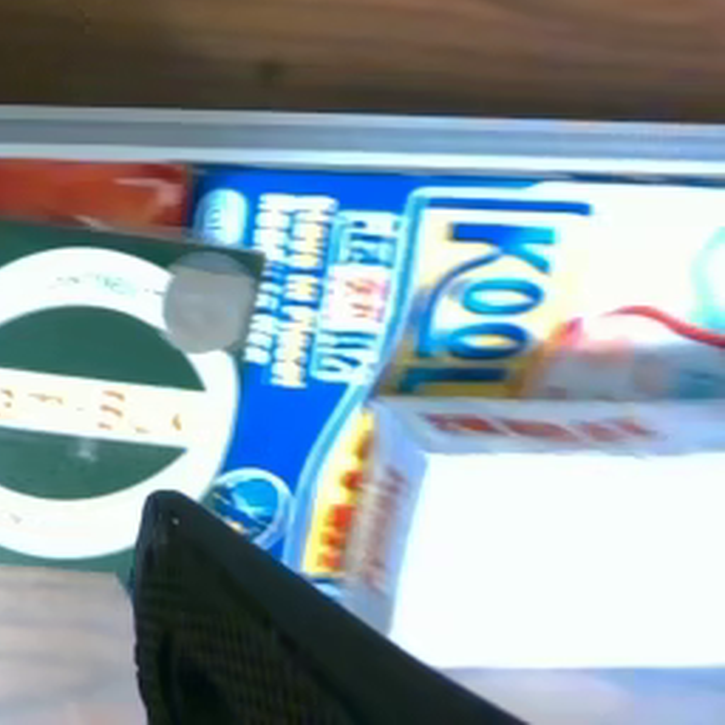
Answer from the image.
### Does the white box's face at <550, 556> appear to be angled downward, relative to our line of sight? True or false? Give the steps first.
Normal (right, down, forward): (0.47, 0.40, -0.79)
Result: true

